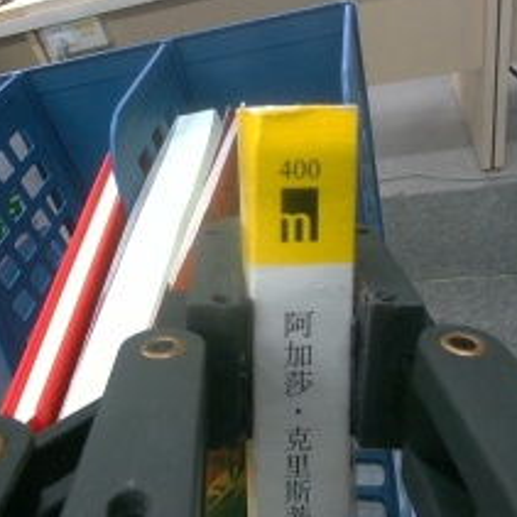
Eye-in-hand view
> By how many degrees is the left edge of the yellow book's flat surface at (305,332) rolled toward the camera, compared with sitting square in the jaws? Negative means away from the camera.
0
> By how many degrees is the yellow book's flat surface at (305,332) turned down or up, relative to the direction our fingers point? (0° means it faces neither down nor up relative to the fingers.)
7 degrees up.
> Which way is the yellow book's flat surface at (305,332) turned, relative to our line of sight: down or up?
Down.
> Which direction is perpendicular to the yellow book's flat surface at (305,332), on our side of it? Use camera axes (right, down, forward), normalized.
[0.04, 0.25, -0.97]
